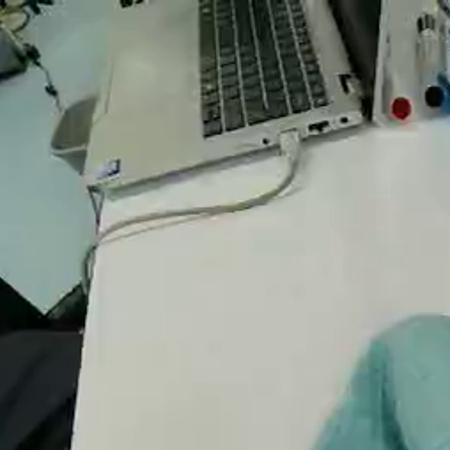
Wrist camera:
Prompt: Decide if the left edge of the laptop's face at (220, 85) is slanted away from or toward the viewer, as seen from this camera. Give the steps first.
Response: Normal (right, down, forward): [-0.44, -0.71, -0.54]
Result: Away from the viewer

